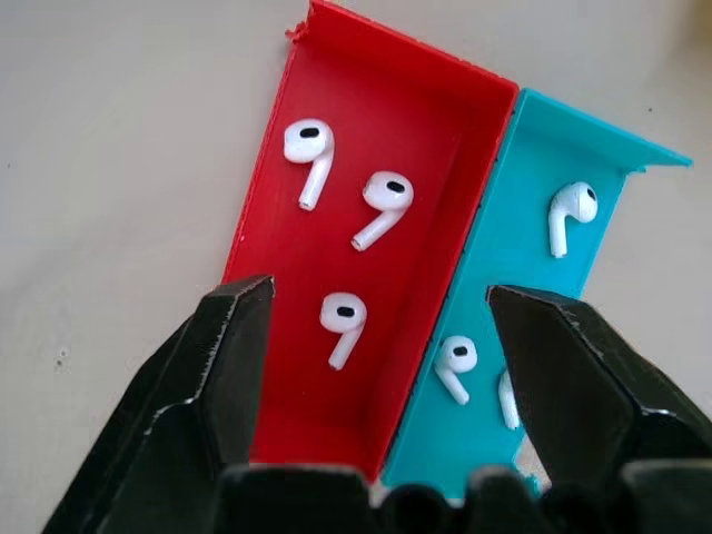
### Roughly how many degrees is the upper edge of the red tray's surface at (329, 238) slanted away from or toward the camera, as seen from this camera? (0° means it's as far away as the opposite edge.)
toward the camera by 6°

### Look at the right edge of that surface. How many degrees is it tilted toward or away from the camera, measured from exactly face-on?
away from the camera by 6°

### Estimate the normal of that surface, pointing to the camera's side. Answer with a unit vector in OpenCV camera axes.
(0.16, 0.17, -0.97)

